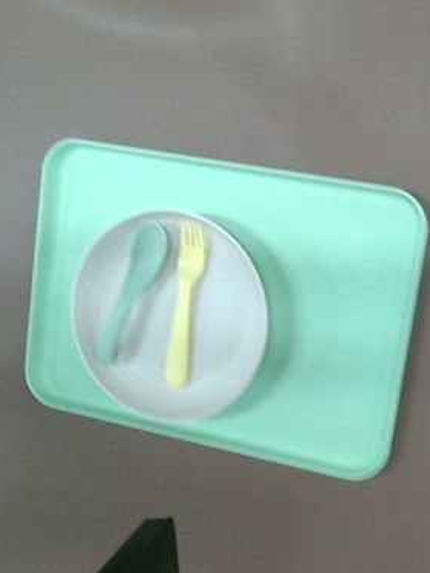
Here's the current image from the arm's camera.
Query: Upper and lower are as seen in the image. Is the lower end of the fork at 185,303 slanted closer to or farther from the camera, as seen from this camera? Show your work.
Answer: Ends: lower 173,386; upper 197,221
Axis, upper to lower (right, down, forward): [-0.15, 0.98, 0.12]
Result: Farther.
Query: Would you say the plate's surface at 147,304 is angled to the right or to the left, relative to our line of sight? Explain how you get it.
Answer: Normal (right, down, forward): [-0.43, 0.07, -0.90]
Result: Left.
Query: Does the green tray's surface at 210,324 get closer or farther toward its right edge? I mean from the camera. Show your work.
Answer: Normal (right, down, forward): [-0.44, 0.05, -0.89]
Result: Closer.
